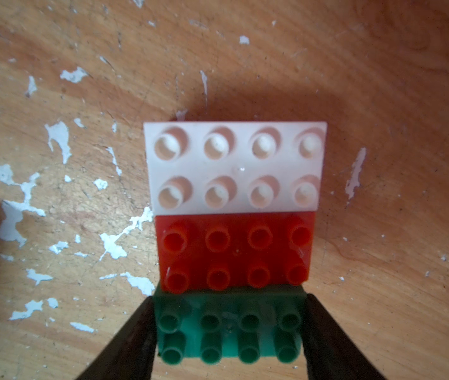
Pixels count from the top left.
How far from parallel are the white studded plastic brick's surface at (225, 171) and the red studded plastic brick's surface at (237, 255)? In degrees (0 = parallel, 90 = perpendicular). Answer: 2 deg
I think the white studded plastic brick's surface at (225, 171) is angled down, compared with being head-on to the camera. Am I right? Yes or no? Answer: yes
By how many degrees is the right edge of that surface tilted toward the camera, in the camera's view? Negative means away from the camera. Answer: -2
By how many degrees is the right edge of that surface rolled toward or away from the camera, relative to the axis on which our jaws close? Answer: 4 deg away from the camera
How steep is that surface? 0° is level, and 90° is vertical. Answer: 2 deg
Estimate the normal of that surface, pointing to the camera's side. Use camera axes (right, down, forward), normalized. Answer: [0.03, 0.23, -0.97]
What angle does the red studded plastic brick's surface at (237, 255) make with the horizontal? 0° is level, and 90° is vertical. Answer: 1 deg
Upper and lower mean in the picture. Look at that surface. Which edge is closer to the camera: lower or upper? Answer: the upper edge
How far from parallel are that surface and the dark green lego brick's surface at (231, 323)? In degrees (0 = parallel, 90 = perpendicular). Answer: 3 deg
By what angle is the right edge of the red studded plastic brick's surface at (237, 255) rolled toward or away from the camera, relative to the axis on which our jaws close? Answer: 4 deg away from the camera
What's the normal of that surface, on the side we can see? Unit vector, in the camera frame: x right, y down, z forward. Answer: [0.03, 0.26, -0.97]
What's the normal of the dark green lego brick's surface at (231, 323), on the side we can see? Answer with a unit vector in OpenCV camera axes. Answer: [-0.01, 0.23, -0.97]
